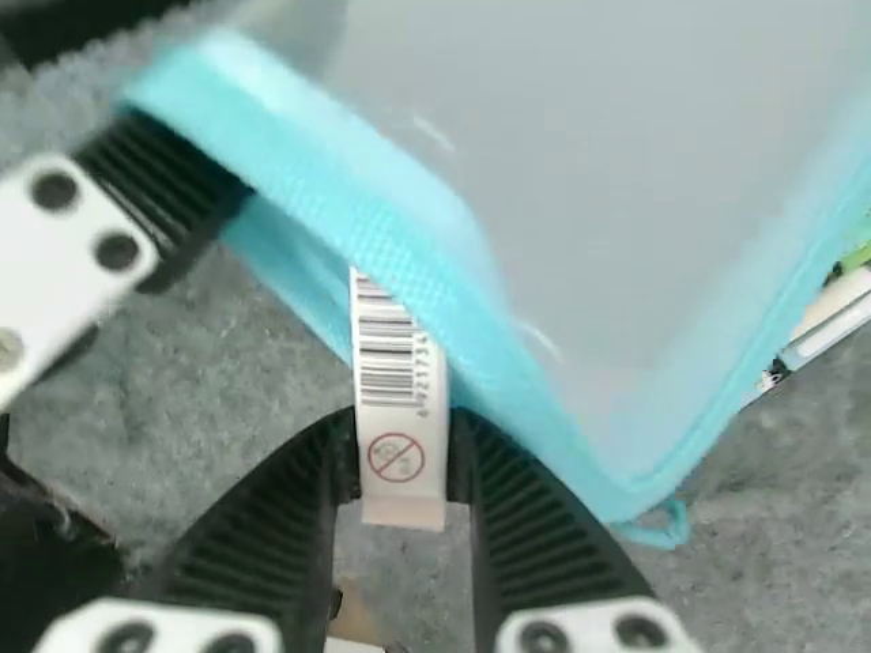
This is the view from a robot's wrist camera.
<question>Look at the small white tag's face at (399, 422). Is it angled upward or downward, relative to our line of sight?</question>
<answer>down</answer>
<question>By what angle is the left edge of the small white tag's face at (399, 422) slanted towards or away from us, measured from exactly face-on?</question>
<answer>5 deg away</answer>
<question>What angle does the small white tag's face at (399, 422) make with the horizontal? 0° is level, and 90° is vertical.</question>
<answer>2 deg</answer>
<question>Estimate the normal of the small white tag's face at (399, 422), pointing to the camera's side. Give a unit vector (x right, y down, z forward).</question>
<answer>[-0.03, 0.35, -0.94]</answer>
